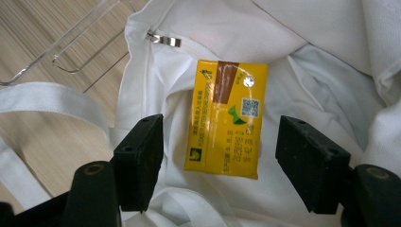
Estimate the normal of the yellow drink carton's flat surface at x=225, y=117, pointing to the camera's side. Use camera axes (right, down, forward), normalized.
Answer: [-0.08, -0.11, -0.99]
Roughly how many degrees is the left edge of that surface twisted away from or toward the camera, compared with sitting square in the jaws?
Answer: away by 5 deg
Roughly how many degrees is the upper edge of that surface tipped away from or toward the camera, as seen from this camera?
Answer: away by 5 deg
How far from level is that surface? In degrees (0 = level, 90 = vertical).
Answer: 1 deg
